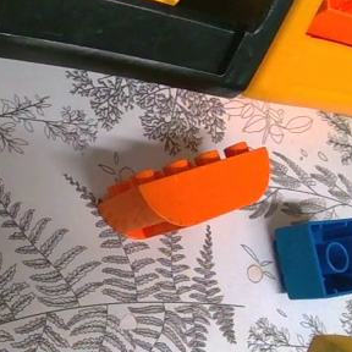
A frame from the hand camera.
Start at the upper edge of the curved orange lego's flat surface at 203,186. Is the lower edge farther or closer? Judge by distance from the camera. Closer.
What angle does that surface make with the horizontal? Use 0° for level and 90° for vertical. 1°.
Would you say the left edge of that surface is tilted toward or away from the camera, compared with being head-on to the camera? Toward the camera.
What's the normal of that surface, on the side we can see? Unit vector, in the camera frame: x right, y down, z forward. (0.57, -0.27, -0.77)
